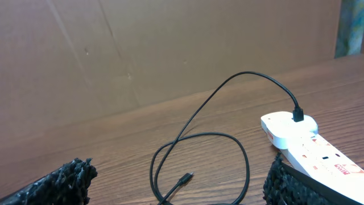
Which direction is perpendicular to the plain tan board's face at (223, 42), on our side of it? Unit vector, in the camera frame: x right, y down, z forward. x=0.02, y=0.42, z=-0.91
